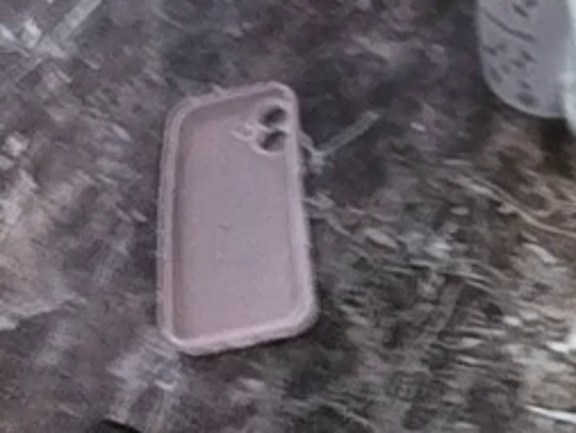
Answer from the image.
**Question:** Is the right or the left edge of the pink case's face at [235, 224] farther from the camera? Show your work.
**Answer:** Normal (right, down, forward): (-0.29, -0.56, -0.78)
Result: the left edge

